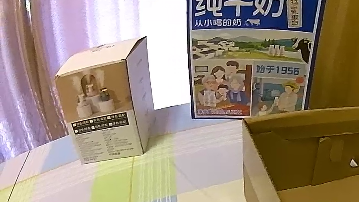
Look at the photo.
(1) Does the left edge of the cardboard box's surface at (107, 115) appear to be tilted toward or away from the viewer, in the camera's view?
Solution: away
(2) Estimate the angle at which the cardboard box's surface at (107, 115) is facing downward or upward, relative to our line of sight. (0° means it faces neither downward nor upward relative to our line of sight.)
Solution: 30° down
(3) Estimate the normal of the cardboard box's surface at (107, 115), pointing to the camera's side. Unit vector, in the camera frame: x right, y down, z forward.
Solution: x=-0.10, y=0.44, z=-0.89
